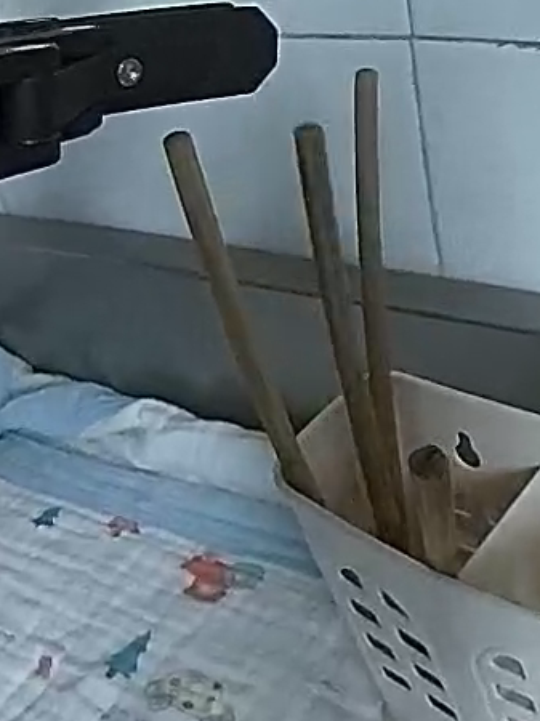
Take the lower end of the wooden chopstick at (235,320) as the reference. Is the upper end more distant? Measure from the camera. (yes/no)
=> no
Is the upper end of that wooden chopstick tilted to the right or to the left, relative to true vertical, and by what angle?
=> to the left by 2°
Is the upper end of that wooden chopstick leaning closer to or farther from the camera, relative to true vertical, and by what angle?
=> farther from the camera by 2°
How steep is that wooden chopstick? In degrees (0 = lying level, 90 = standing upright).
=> 87°
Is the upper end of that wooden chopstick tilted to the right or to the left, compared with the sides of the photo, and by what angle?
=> to the left by 20°
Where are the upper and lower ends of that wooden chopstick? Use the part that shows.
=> (173,131) and (309,504)
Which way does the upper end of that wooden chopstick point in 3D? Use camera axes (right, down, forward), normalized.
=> x=-0.31, y=-0.79, z=-0.53
